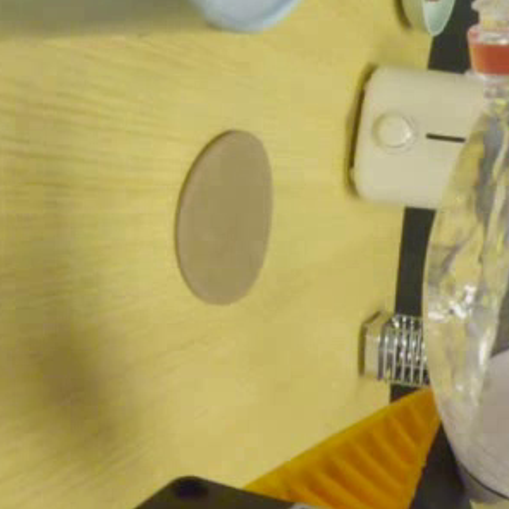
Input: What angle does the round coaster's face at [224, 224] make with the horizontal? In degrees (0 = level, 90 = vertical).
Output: 0°
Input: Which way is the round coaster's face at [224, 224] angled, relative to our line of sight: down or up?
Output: Down
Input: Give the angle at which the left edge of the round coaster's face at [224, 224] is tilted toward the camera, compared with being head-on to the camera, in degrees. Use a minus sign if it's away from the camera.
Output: 56
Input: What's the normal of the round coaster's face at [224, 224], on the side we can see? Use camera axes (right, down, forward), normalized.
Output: [0.85, 0.14, -0.51]
